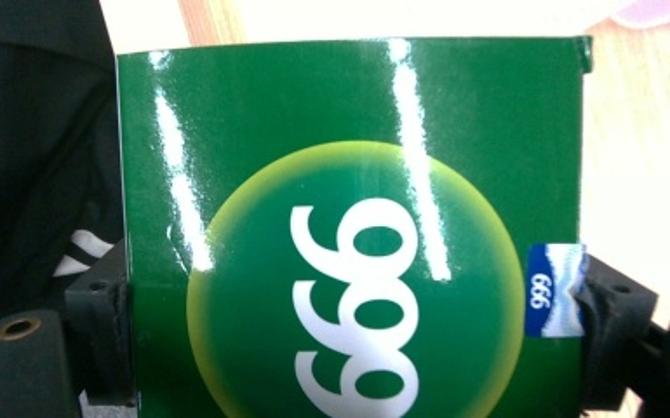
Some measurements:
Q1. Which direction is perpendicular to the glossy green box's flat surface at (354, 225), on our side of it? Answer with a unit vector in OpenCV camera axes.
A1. [0.05, 0.09, -0.99]

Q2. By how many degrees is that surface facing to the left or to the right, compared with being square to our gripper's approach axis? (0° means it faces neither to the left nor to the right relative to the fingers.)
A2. 3° left

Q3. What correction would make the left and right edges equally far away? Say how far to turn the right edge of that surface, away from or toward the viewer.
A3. turn it 6° toward the viewer

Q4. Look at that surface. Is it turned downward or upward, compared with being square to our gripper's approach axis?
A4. up

